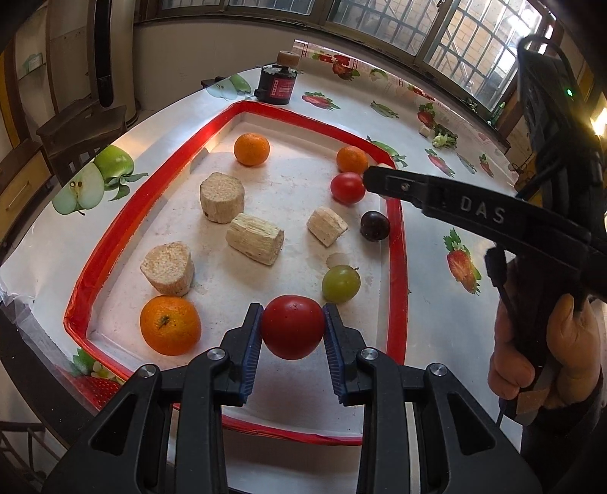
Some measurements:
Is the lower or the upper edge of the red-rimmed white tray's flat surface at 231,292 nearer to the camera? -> Lower.
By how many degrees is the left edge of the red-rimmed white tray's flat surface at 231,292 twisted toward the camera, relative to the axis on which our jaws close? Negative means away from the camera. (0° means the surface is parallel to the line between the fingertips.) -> 13
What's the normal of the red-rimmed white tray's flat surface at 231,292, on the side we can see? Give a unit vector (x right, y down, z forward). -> [0.29, -0.53, -0.80]
